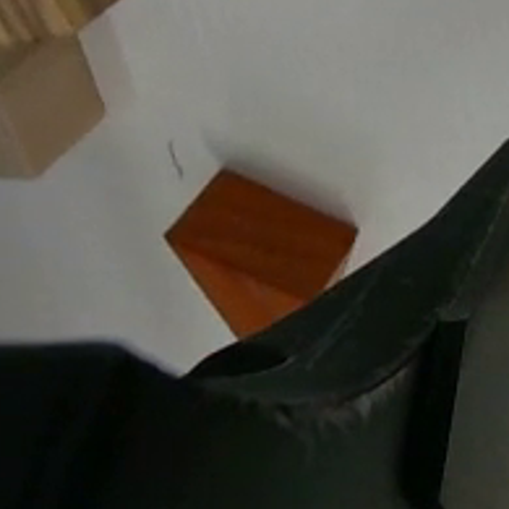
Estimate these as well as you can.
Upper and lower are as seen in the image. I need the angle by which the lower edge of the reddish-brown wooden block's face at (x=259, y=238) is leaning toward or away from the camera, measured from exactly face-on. Toward by 39 degrees
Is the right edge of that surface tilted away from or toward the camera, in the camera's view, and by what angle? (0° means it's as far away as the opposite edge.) Away by 12 degrees
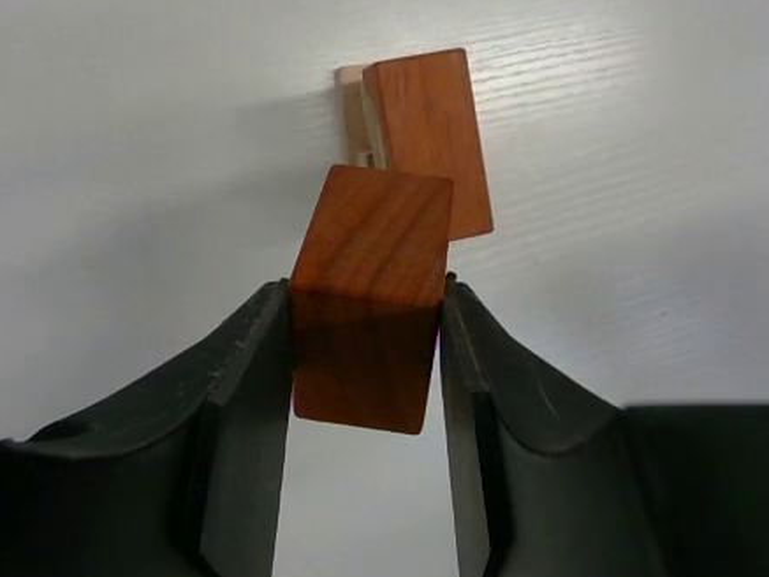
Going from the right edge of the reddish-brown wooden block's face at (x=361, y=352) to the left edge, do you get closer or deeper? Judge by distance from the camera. Deeper
